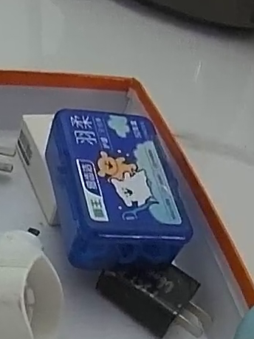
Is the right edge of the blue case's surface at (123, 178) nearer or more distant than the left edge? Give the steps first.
Normal (right, down, forward): (0.31, -0.68, -0.66)
Result: more distant
